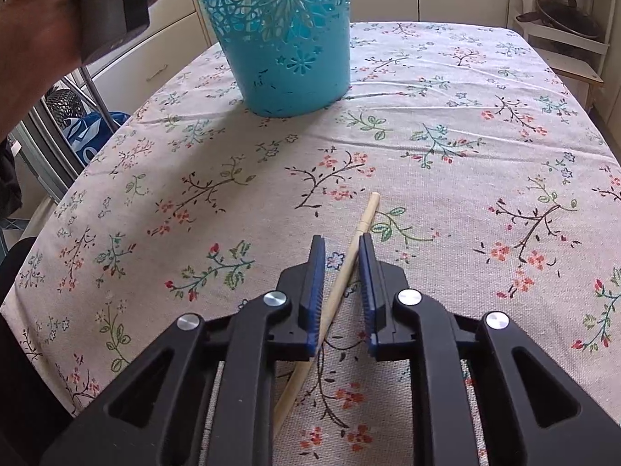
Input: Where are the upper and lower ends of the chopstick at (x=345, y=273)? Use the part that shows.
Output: (x=375, y=191) and (x=313, y=352)
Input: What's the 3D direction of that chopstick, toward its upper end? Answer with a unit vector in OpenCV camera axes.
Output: x=0.40, y=-0.79, z=0.46
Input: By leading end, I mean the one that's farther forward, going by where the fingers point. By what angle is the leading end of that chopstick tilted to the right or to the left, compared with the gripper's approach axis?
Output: 22 degrees right.
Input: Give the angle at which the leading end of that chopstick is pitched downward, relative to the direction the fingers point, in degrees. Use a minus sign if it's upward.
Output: -31
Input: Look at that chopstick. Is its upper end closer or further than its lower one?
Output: Further.
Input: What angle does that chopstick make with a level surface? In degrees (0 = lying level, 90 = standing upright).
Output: 1 degree.
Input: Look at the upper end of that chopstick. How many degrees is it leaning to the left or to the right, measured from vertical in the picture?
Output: 21 degrees right.
